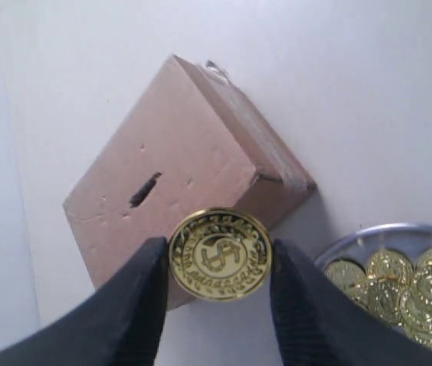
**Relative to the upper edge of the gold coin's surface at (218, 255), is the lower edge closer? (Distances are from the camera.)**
no

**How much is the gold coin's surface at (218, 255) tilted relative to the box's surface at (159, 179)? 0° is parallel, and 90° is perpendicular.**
37°

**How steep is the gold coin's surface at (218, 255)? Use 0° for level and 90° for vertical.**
37°

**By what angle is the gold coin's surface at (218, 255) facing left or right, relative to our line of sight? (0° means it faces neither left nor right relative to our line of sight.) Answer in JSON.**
{"direction": "left", "degrees": 5}

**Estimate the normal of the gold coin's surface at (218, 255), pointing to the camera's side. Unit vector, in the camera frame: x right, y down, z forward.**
x=-0.08, y=0.27, z=-0.96

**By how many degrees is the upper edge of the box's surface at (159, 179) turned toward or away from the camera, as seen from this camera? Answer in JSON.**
{"direction": "away", "degrees": 5}

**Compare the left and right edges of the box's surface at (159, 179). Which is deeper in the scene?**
the left edge

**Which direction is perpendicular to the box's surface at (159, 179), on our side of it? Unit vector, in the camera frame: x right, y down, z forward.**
x=-0.61, y=-0.05, z=-0.79

